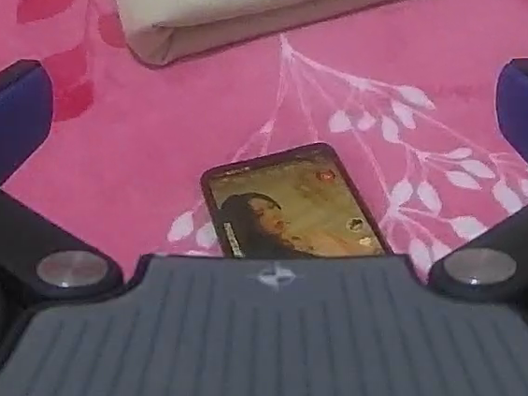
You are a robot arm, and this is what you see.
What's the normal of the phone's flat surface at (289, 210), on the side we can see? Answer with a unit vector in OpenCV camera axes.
x=-0.03, y=-0.64, z=-0.77
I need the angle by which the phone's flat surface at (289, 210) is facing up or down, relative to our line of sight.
Up by 39 degrees
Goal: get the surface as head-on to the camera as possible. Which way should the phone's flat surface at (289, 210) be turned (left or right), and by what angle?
Turn it right by 1 degree
